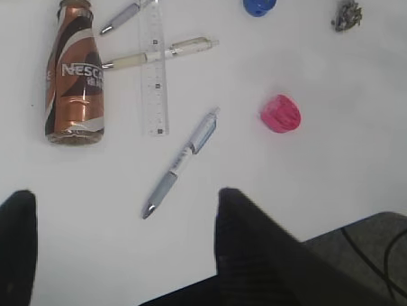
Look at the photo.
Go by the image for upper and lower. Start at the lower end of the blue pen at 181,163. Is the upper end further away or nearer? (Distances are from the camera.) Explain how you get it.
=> Ends: upper 219,109; lower 142,217
Axis, lower to upper (right, down, forward): x=0.53, y=-0.76, z=0.38
Result: Further away
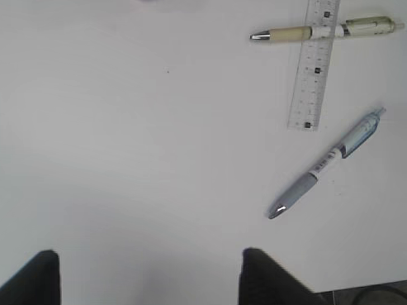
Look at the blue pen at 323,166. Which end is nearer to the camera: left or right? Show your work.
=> Ends: left 268,216; right 386,110
Axis, right to left (right, down, forward): x=-0.73, y=0.65, z=-0.22
Result: Left
